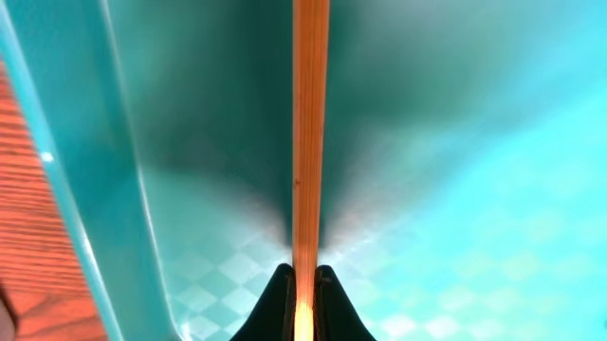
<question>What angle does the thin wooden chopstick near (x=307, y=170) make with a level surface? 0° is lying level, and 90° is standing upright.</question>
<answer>4 degrees</answer>
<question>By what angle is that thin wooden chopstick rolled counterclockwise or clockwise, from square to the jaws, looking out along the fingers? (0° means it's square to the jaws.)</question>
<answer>1 degree clockwise</answer>
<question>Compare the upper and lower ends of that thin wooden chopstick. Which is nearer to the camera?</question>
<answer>the upper end</answer>
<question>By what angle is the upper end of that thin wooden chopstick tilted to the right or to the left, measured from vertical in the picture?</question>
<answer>2 degrees to the right</answer>
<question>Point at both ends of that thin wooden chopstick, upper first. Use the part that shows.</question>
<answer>(x=313, y=0) and (x=302, y=340)</answer>
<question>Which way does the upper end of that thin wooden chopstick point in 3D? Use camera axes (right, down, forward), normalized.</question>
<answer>[0.02, -0.92, -0.40]</answer>
